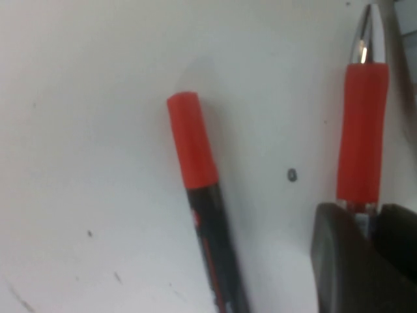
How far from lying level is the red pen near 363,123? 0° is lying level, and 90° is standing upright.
8 degrees.
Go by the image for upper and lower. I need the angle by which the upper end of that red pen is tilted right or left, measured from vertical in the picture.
Right by 4 degrees.
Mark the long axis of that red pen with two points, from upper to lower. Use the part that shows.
370,4 and 356,235
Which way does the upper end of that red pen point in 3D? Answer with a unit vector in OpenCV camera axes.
(0.07, -1.00, 0.03)
